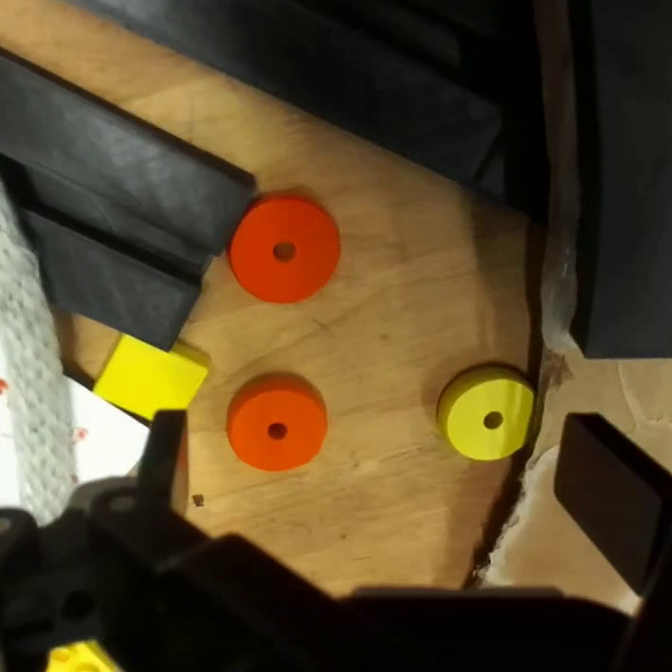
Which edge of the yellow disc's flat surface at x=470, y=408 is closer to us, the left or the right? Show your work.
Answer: Normal (right, down, forward): x=0.16, y=0.41, z=-0.90
Result: Left
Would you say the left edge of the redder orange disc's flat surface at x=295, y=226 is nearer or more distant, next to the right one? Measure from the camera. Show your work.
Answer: Normal (right, down, forward): x=0.20, y=0.40, z=-0.89
Result: Nearer
